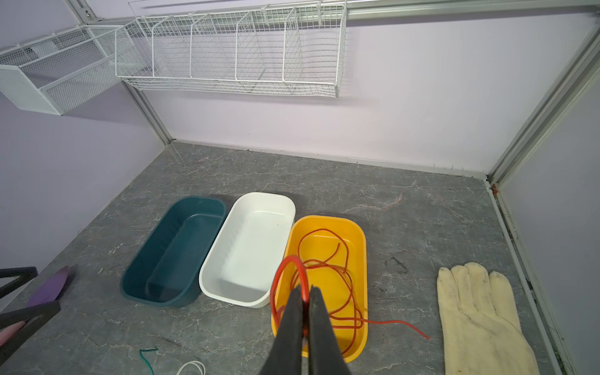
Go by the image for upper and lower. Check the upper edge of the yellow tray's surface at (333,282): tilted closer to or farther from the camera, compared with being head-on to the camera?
Farther from the camera
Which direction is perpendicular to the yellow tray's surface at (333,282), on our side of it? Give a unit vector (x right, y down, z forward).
x=-0.11, y=-0.65, z=-0.75
